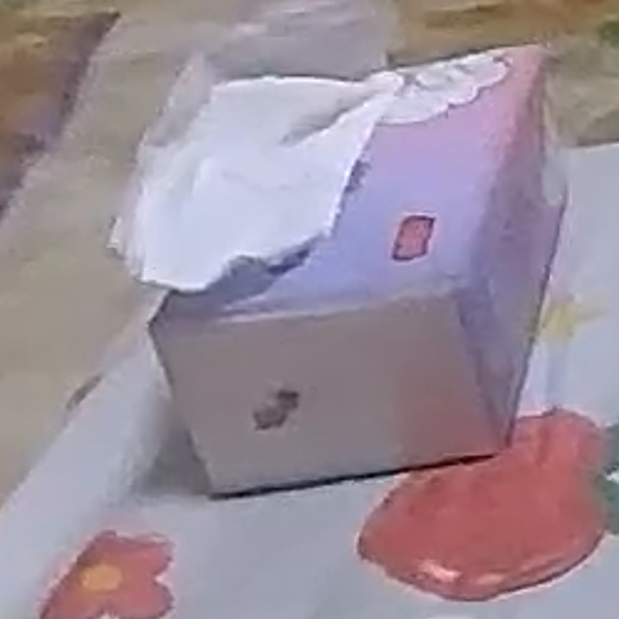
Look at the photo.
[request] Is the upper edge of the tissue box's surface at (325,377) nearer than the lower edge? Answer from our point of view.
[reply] yes
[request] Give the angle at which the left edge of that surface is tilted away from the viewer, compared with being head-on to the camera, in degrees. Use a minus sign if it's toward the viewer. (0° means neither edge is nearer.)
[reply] 15
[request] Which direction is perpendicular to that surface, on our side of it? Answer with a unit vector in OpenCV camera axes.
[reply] [-0.24, 0.47, -0.85]
